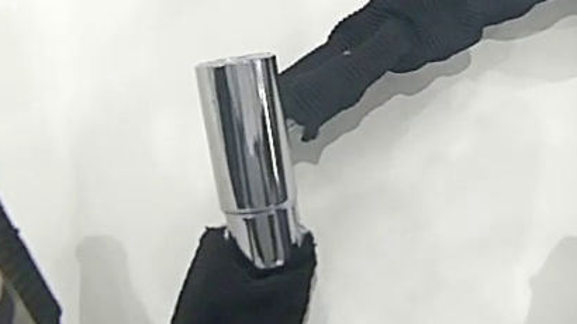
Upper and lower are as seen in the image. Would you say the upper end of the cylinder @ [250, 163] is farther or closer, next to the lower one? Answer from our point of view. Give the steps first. Ends: upper [229, 57]; lower [273, 269]
Axis, lower to upper (right, down, forward): (-0.19, -0.96, -0.18)
Result: Closer
